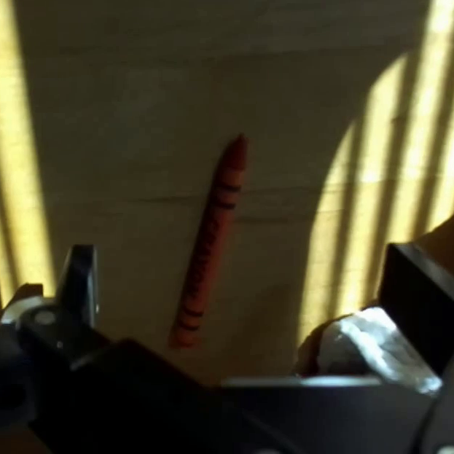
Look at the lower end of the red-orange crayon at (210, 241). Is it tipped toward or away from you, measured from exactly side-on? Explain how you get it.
Ends: lower (180, 349); upper (240, 134)
Axis, upper to lower (right, down, forward): (-0.25, 0.88, 0.39)
Result: Away
